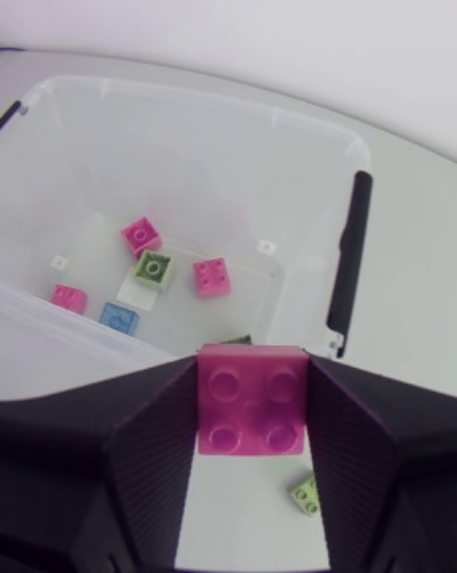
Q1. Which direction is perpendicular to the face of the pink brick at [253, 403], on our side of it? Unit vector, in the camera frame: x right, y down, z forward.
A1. (-0.08, 0.07, -0.99)

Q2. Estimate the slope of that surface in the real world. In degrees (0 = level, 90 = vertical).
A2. 27 deg

